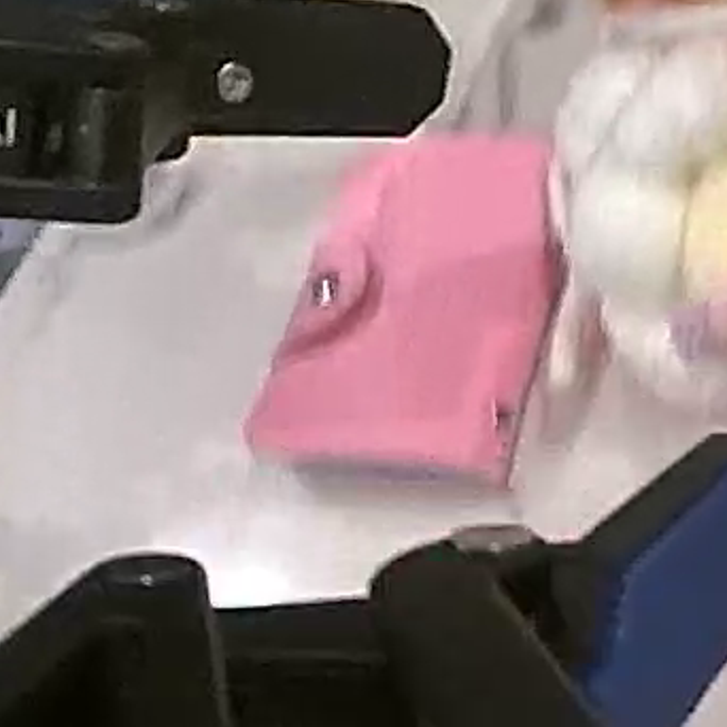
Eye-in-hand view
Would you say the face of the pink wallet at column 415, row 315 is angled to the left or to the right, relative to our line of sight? to the left
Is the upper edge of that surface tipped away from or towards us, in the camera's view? away from us
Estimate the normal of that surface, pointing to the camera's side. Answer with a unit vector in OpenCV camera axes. (-0.45, -0.54, -0.71)
